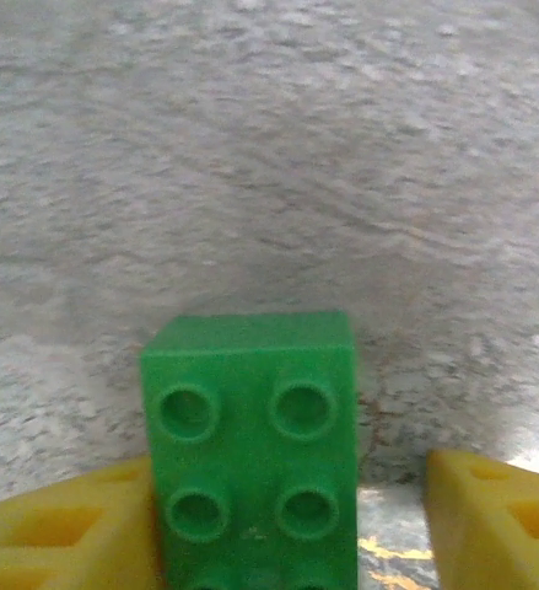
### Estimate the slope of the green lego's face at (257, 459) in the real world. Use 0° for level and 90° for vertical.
3°

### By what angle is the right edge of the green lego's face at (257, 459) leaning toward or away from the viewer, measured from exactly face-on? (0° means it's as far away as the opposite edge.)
3° toward the viewer

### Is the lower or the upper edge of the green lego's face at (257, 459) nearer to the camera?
the upper edge

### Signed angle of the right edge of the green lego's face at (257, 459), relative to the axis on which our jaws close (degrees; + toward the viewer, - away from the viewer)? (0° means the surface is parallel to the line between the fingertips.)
-2

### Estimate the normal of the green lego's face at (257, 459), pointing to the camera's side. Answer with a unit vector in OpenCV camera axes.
x=-0.03, y=0.19, z=-0.98

